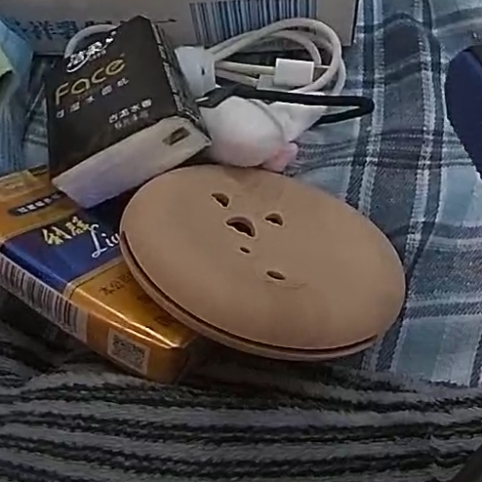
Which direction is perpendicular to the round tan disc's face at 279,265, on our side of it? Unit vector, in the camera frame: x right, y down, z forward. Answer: [0.28, -0.76, -0.59]
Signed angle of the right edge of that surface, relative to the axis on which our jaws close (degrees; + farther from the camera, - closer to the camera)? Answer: 15
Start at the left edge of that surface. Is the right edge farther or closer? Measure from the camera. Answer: farther
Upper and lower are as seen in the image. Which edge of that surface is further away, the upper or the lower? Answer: the upper edge
